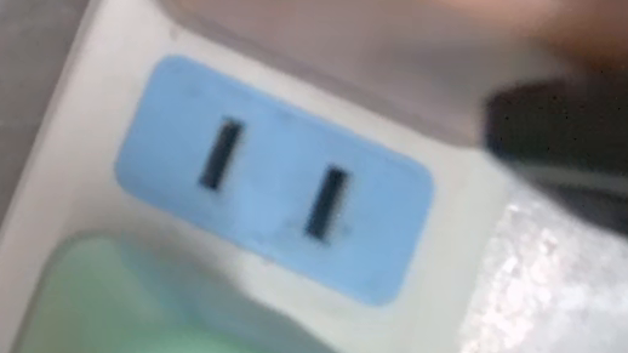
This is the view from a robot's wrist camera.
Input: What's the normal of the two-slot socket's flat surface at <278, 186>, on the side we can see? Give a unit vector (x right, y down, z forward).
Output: (0.28, 0.07, -0.96)
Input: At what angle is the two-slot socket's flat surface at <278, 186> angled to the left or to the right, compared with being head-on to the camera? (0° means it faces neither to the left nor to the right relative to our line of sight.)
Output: 14° right
